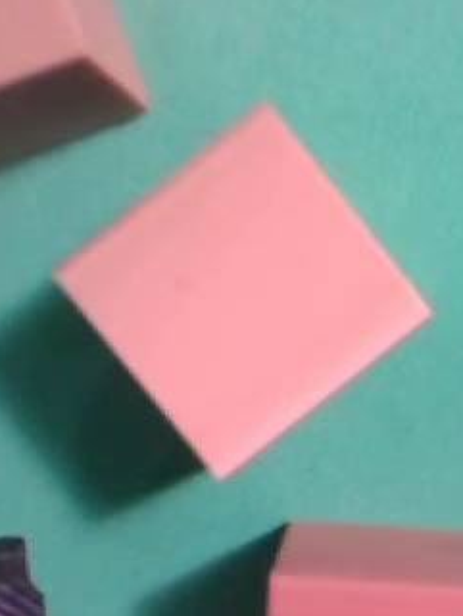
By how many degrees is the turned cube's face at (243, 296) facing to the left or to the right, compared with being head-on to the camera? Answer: 9 deg left
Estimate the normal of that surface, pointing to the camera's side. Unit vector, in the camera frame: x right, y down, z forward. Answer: x=-0.16, y=0.03, z=-0.99
